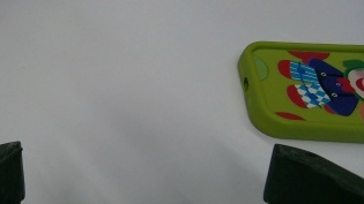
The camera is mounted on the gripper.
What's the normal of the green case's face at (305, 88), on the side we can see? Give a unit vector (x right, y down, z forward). (0.16, -0.66, -0.74)
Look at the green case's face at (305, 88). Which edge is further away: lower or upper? The upper edge.
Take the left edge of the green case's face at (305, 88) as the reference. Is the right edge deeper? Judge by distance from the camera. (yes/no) Yes.
